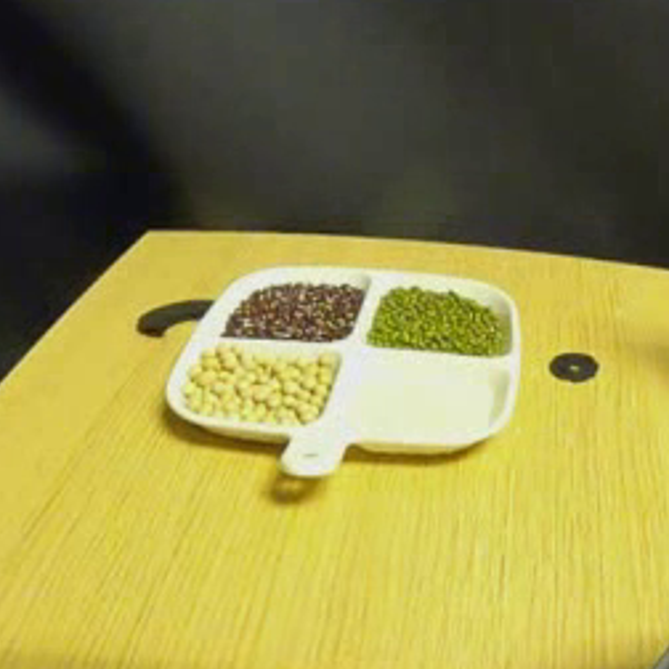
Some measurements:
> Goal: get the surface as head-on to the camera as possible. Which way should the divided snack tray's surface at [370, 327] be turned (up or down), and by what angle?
turn it down by 60 degrees
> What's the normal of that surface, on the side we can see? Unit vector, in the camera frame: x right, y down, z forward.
(0.02, -0.86, -0.51)
